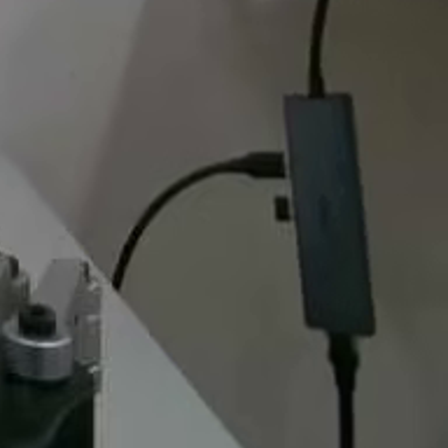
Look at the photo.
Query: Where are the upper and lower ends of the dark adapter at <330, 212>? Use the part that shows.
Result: <321, 95> and <339, 335>
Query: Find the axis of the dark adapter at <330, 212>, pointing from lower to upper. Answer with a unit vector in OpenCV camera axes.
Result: [-0.01, -0.99, -0.17]
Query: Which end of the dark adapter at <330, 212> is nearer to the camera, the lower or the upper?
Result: Upper.
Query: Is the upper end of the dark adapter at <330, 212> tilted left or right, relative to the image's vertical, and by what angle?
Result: 4° left.
